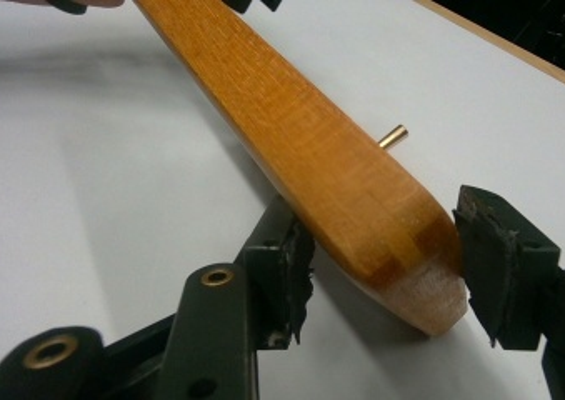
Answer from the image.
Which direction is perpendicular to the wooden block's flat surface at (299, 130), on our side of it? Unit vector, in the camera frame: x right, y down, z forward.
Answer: [-0.28, -0.50, -0.82]
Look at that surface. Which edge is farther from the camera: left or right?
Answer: The left edge.
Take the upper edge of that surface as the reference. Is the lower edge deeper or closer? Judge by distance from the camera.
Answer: Closer.
